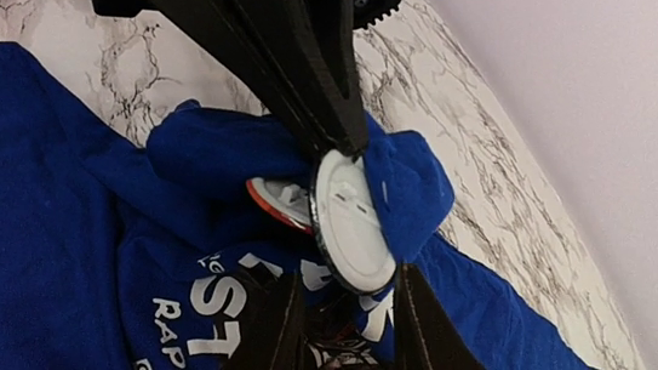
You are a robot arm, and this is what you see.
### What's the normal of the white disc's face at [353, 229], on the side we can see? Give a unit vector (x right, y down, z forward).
(0.79, -0.24, -0.57)

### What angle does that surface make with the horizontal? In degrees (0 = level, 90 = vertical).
20 deg

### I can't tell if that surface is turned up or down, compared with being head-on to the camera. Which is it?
up

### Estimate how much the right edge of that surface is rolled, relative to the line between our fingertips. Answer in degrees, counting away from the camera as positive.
53

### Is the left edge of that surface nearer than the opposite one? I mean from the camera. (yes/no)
yes

